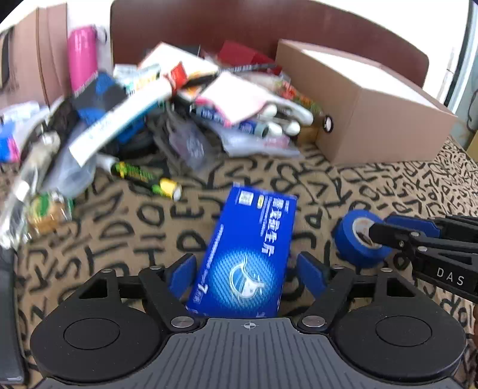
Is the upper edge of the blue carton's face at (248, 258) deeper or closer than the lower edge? deeper
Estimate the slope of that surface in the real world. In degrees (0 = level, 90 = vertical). 6 degrees
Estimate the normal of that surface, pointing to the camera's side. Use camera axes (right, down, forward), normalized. [0.03, -0.63, -0.78]
